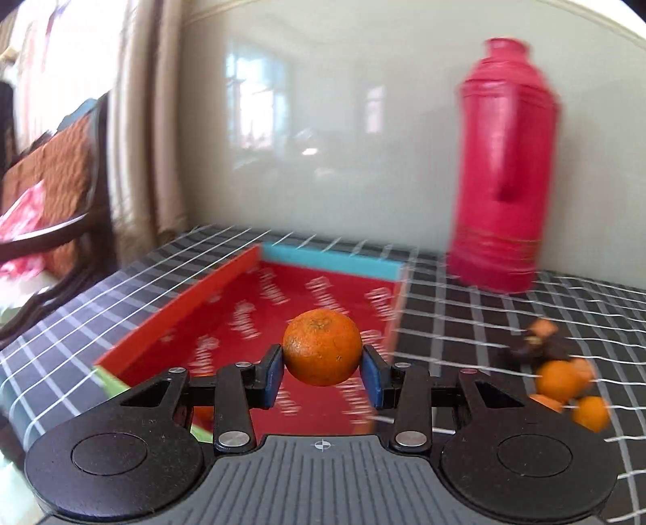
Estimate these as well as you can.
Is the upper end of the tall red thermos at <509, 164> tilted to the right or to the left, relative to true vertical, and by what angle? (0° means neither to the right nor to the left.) 1 degree left
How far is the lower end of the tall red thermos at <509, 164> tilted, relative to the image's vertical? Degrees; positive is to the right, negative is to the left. -5
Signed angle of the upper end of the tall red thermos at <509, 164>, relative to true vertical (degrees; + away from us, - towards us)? -2
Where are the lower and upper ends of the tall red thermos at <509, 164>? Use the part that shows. <487, 291> and <508, 38>
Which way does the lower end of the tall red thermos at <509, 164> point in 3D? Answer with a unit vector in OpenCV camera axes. (0.03, 0.91, 0.42)
